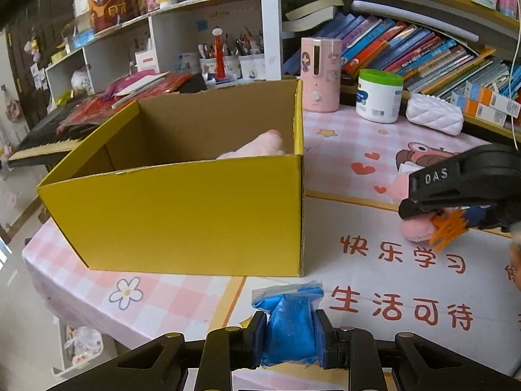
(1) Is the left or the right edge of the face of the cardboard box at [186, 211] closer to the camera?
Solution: Right.
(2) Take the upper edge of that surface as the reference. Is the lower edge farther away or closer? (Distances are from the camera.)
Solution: Farther away.
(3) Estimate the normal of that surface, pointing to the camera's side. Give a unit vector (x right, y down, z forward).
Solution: (-0.10, 0.61, -0.78)
